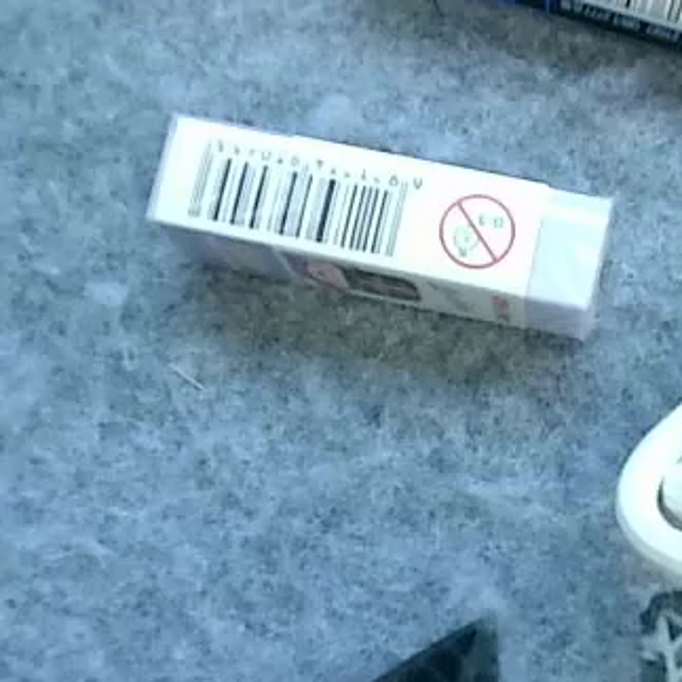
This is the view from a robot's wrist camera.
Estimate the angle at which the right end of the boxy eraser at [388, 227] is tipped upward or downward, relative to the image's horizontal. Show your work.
Ends: right [604, 274]; left [150, 176]
Result: 12 degrees down
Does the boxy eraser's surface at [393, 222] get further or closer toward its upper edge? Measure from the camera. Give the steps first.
Normal (right, down, forward): (-0.20, -0.22, -0.96)
Result: Further
